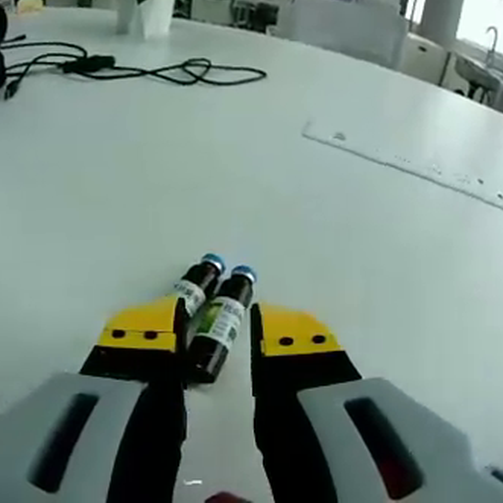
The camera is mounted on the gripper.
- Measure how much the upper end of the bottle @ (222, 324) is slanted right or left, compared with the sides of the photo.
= 25 degrees right
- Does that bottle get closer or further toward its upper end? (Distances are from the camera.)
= Further
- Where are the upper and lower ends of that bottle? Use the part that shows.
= (247, 266) and (195, 380)
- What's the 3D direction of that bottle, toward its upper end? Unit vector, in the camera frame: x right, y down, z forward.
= x=0.29, y=-0.69, z=0.66
